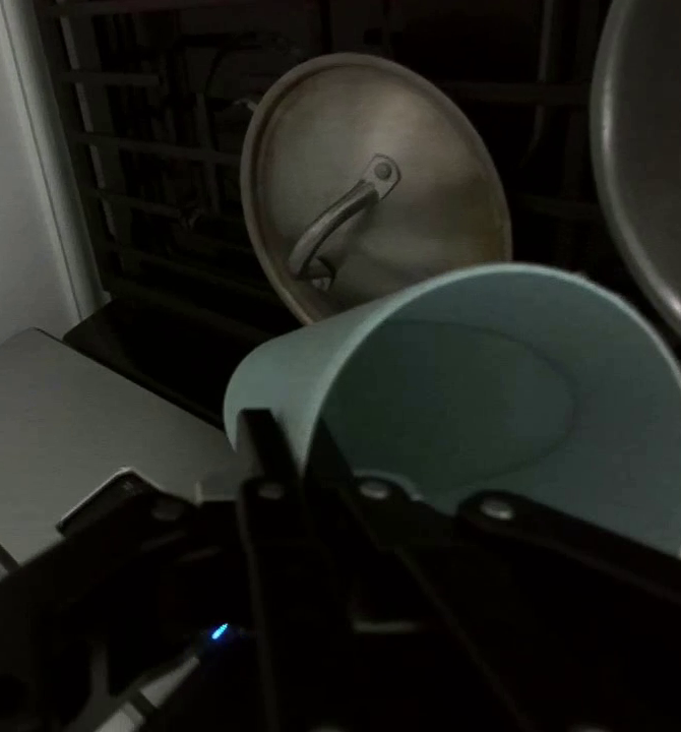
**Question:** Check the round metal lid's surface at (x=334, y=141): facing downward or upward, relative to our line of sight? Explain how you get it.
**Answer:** Normal (right, down, forward): (-0.64, 0.40, -0.65)
Result: downward

